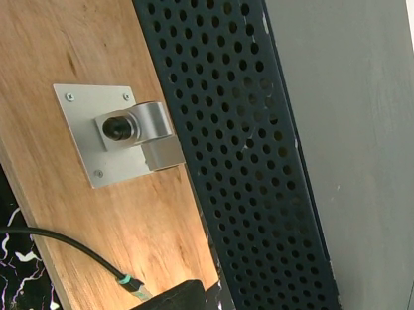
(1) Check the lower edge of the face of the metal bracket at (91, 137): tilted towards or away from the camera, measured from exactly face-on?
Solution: Towards
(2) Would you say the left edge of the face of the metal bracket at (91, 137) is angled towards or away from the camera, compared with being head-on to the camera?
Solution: Towards
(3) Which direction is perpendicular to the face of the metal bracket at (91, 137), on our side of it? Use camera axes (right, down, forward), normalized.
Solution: [0.80, -0.22, -0.56]
